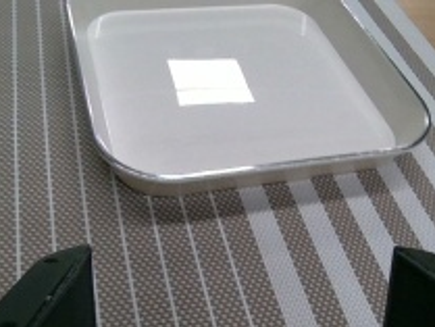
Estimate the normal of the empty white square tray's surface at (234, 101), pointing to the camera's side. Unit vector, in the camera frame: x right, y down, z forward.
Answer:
[0.13, -0.69, -0.71]
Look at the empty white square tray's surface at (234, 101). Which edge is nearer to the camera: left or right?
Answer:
left
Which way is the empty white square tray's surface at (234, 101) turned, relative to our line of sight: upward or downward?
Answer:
up
